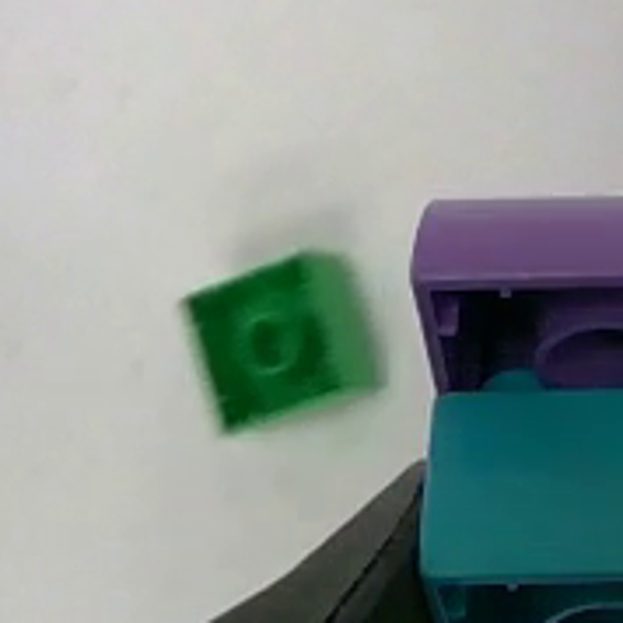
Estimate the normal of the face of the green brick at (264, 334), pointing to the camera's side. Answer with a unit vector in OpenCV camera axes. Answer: [-0.41, 0.01, -0.91]
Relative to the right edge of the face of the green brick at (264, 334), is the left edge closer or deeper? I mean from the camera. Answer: deeper
